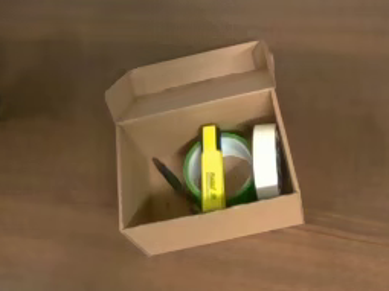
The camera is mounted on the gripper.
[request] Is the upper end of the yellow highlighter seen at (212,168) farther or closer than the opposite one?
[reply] Farther
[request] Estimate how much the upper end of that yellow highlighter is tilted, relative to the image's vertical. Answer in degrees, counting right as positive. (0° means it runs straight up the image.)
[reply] -3
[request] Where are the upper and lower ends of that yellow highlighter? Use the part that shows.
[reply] (210,125) and (214,212)
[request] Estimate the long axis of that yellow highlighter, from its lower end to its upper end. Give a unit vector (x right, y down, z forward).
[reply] x=-0.03, y=-0.95, z=0.32
